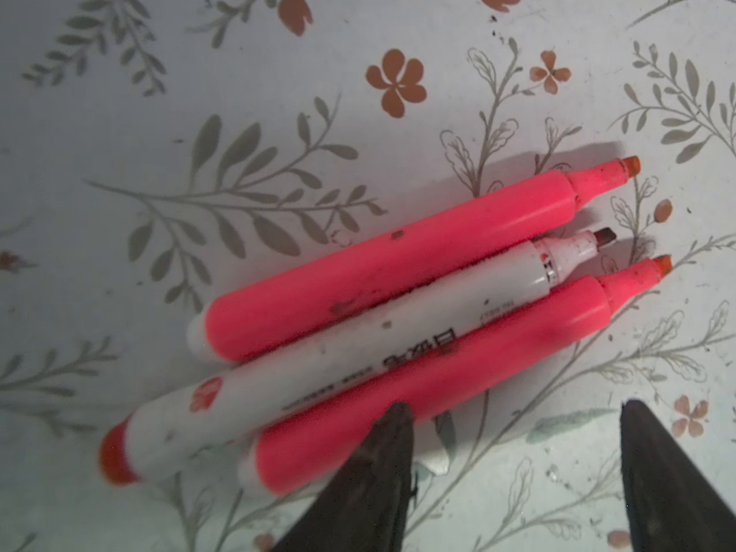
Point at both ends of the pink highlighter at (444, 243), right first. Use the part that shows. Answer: (639, 163) and (189, 347)
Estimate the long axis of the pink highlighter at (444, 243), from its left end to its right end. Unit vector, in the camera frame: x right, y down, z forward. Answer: x=0.92, y=-0.35, z=-0.19
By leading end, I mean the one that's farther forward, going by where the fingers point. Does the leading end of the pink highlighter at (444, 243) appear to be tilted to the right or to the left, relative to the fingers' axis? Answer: right
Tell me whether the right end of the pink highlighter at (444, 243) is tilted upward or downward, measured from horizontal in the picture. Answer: up
